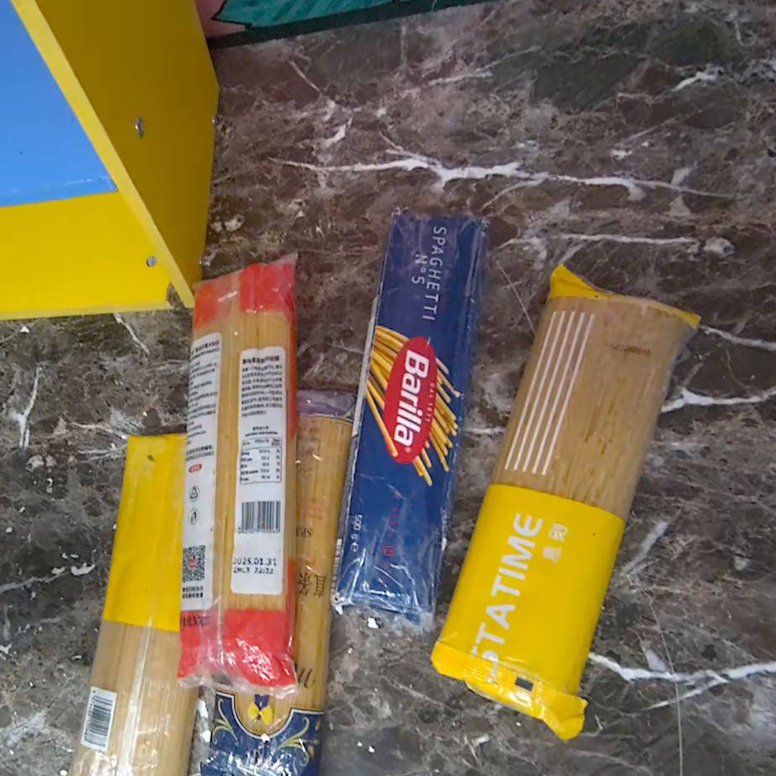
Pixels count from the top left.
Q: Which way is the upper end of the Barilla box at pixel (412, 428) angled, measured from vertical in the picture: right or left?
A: Right
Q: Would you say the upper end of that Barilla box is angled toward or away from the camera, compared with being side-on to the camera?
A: Away
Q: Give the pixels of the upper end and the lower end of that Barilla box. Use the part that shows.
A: (449, 213) and (379, 619)
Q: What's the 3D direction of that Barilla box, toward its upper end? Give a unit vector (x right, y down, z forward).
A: [0.15, -0.90, 0.40]
